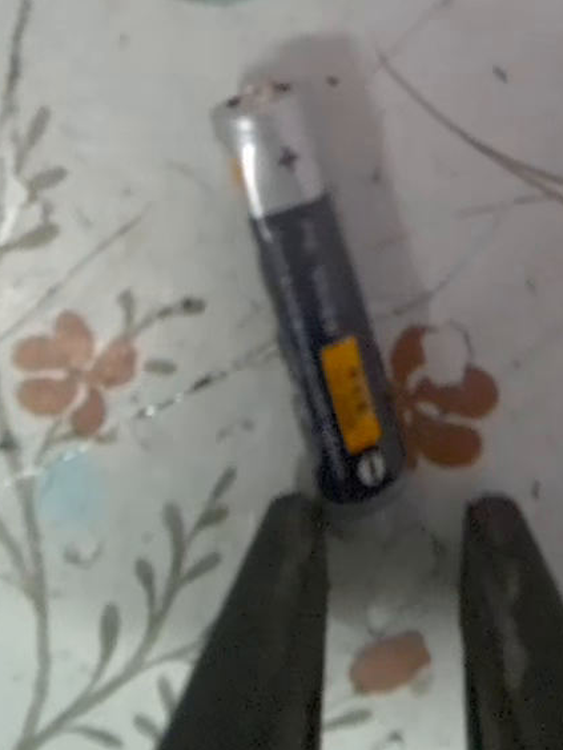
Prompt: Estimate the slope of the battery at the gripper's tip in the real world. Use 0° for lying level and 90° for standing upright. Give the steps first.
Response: Ends: upper x=254, y=84; lower x=376, y=501
Axis, lower to upper (right, down, forward): x=-0.31, y=-0.88, z=-0.35
Up: x=-0.10, y=0.48, z=-0.87
Result: 5°

